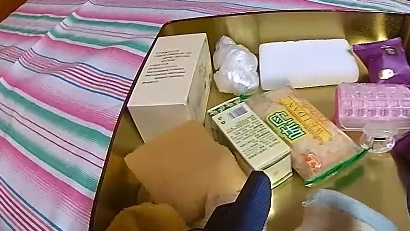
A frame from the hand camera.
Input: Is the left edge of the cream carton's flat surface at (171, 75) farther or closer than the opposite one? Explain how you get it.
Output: Normal (right, down, forward): (-0.21, -0.69, -0.69)
Result: Farther.
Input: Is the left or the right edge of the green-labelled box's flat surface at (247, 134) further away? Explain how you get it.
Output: Normal (right, down, forward): (-0.19, -0.73, -0.66)
Result: Left.
